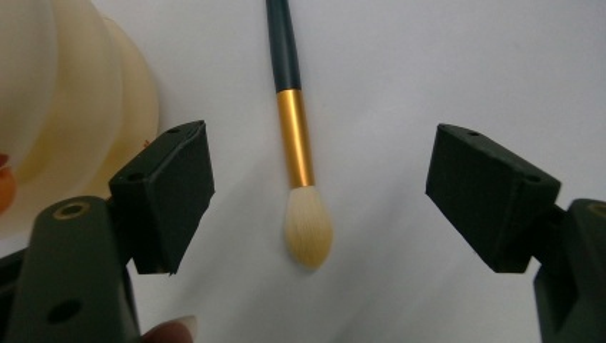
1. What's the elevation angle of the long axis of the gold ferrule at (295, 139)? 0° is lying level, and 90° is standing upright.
1°.
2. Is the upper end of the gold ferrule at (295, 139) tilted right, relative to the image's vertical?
No.
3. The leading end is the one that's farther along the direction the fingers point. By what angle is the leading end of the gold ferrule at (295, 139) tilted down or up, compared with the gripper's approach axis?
71° up.
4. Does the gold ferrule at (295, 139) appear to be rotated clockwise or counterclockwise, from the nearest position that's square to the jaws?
Counterclockwise.
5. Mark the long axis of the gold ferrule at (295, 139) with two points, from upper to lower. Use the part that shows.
(288, 89) and (302, 186)
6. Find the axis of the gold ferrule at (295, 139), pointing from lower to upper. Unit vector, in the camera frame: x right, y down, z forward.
[-0.15, -0.99, 0.03]
